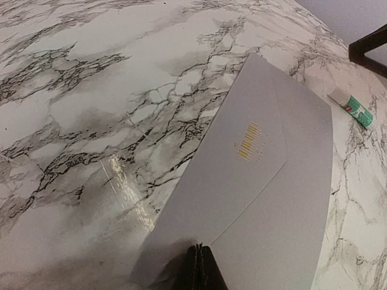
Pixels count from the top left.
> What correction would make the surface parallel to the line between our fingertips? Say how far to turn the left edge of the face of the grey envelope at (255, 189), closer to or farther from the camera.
turn it farther from the camera by 16 degrees
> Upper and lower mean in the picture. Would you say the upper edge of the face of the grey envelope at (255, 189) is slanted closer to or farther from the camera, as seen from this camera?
farther
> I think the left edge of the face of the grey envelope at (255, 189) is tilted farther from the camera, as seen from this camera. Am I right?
no
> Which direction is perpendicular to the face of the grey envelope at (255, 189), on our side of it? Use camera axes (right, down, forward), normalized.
x=0.23, y=-0.47, z=-0.85
